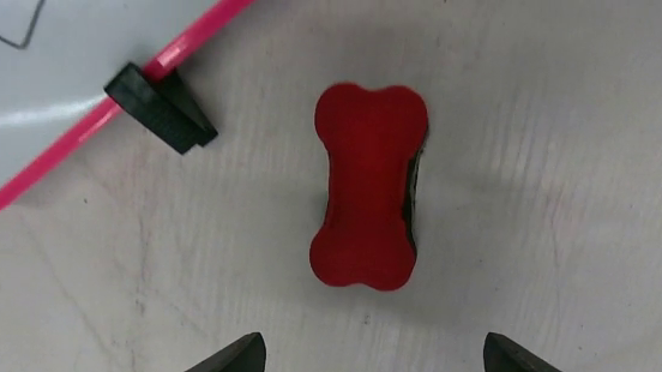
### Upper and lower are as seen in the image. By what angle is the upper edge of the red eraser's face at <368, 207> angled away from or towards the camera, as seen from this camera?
7° towards the camera

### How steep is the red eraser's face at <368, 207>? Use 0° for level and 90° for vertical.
1°

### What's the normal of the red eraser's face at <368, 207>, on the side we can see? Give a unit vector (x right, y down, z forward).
x=-0.19, y=0.08, z=-0.98

